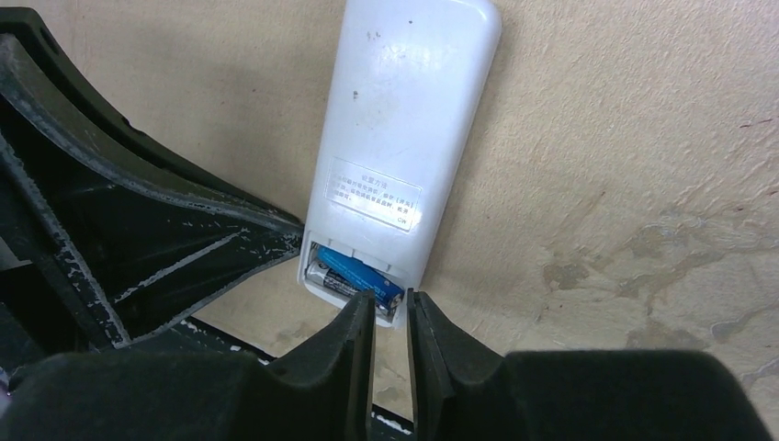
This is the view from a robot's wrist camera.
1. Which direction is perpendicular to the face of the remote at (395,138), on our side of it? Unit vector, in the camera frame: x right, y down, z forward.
(-0.39, 0.28, -0.88)
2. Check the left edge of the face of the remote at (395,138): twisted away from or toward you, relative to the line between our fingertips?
away
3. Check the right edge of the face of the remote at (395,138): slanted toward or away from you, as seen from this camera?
toward
